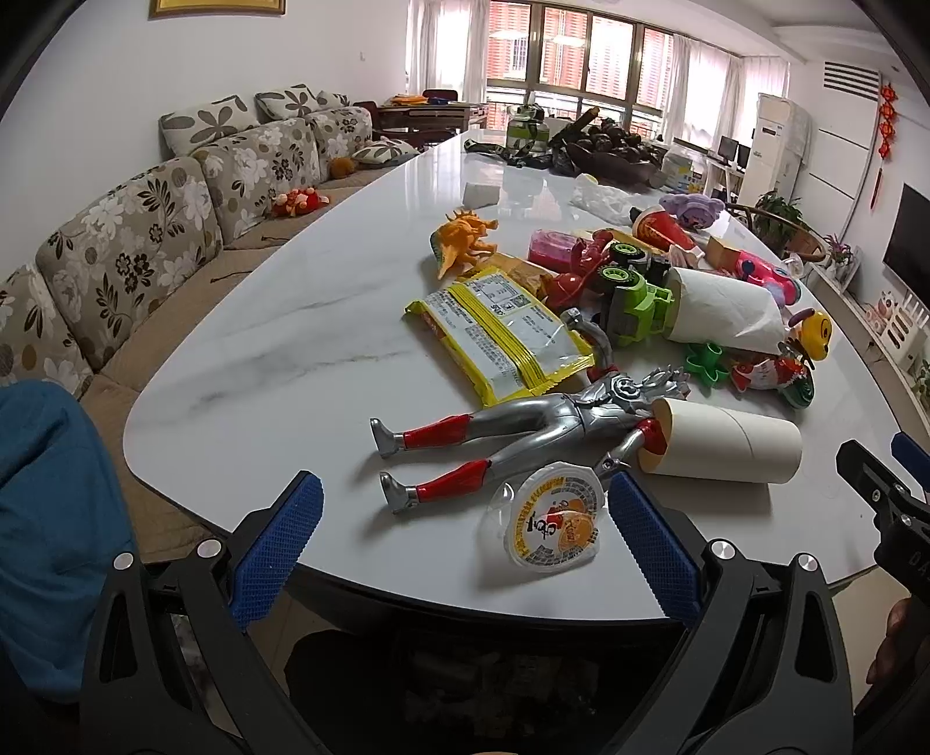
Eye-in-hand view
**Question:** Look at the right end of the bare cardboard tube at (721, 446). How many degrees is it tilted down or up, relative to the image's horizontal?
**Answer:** 7 degrees down

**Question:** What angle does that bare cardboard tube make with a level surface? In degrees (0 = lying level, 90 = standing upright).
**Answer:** 3 degrees

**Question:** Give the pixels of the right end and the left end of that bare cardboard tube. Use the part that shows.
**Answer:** (801, 455) and (639, 435)

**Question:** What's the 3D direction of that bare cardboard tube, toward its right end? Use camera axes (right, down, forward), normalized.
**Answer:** [0.98, 0.15, -0.14]

